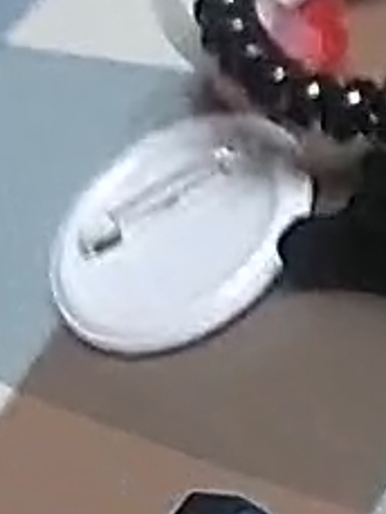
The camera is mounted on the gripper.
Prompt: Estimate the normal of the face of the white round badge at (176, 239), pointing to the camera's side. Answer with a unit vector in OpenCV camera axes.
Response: [-0.45, -0.62, -0.64]

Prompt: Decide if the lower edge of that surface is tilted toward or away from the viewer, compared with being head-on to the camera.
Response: Toward.

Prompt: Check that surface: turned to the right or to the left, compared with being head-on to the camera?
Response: Left.

